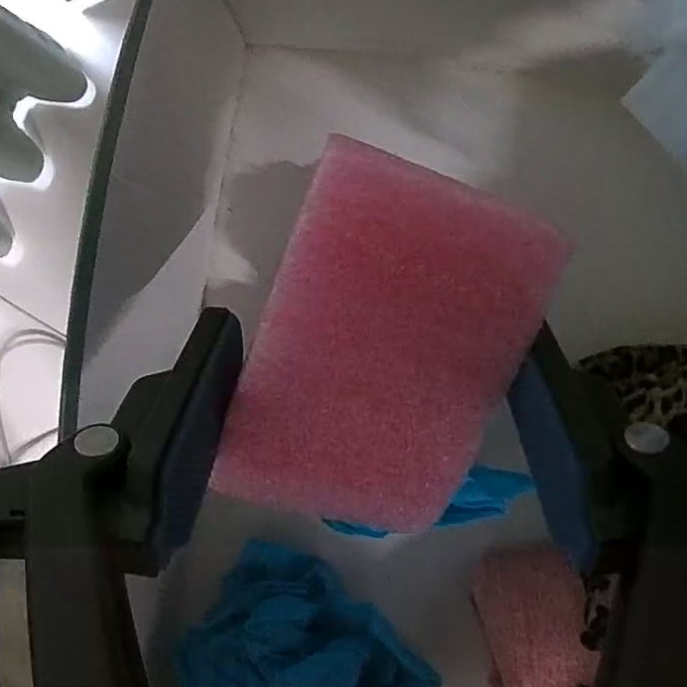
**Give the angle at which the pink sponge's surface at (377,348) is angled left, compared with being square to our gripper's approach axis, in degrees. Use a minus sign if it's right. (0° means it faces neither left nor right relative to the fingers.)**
-3

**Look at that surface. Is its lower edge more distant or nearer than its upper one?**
More distant.

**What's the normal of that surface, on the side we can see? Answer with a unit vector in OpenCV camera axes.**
x=0.01, y=0.33, z=-0.94

